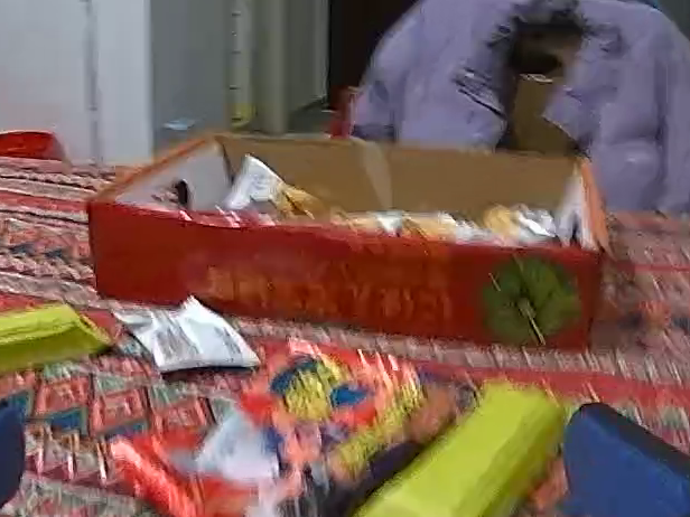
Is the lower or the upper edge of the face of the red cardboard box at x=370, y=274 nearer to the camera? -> upper
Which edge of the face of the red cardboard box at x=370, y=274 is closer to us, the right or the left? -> right
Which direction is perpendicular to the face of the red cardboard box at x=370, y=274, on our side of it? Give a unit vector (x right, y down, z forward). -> (-0.24, 0.36, -0.90)
